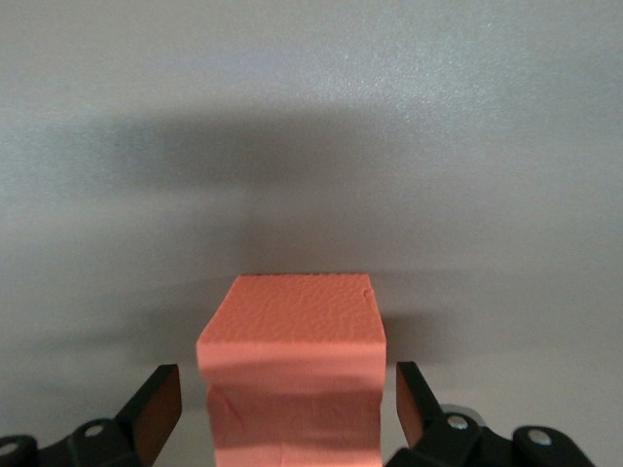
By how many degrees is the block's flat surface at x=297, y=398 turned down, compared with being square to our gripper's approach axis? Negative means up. 8
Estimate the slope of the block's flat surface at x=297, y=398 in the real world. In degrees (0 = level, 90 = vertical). 2°
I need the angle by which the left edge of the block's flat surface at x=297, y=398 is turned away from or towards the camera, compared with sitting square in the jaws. 4° away
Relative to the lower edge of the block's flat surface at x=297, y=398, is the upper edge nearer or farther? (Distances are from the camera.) nearer
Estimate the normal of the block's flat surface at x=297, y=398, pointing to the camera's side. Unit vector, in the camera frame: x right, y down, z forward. (-0.07, 0.24, -0.97)
